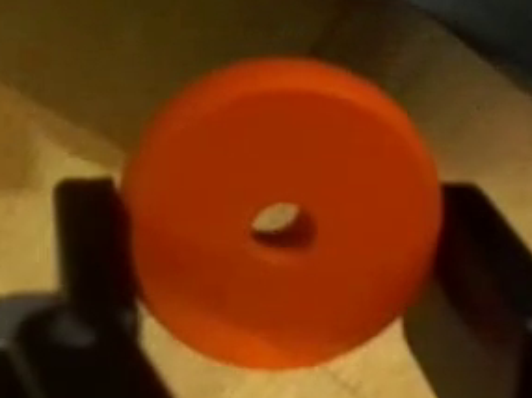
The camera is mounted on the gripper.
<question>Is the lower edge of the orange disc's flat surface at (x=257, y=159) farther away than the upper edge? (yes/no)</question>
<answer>Yes.</answer>
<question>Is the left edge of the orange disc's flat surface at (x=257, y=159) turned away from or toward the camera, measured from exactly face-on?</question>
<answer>Toward the camera.</answer>
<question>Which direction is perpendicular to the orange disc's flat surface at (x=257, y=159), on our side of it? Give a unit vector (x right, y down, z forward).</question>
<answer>(0.15, 0.36, -0.92)</answer>
